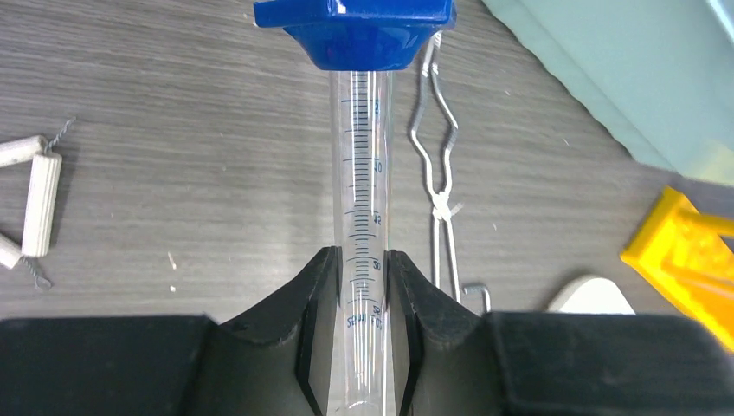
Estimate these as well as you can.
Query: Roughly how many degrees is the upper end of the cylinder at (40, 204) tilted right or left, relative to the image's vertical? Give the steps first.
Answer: Ends: upper (47, 152); lower (33, 257)
Result: 7 degrees right.
